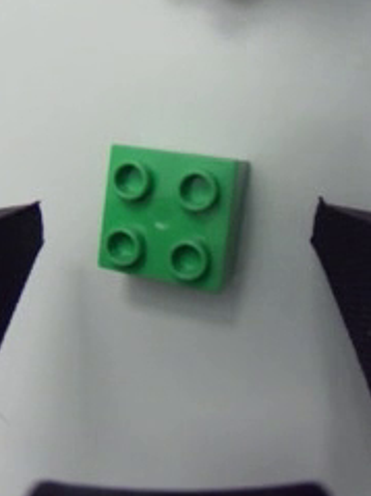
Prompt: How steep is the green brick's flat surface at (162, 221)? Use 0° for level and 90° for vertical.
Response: 3°.

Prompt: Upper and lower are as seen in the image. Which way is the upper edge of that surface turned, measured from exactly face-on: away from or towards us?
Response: Towards.

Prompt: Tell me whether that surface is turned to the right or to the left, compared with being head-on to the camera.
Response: Left.

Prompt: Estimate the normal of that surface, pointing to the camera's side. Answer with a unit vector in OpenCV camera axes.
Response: x=-0.24, y=0.21, z=-0.95

